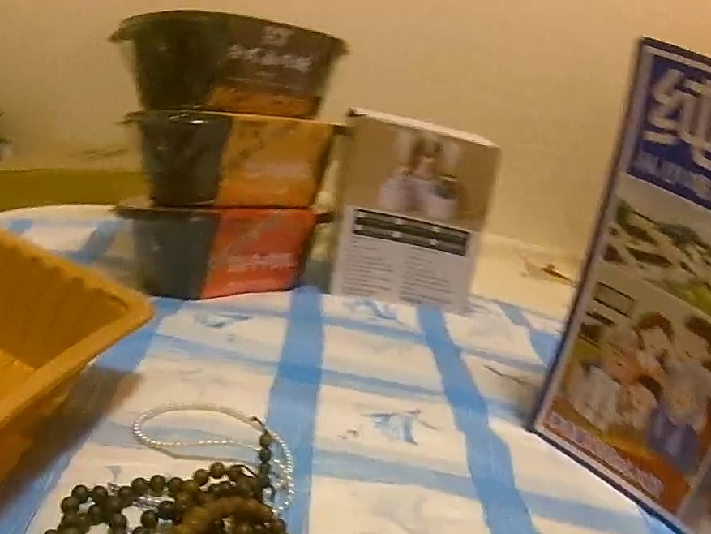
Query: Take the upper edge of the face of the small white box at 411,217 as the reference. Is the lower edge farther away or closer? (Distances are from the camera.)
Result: Farther away.
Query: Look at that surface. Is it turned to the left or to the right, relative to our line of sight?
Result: To the right.
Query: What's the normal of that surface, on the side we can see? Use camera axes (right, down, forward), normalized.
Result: [0.09, 0.23, -0.97]
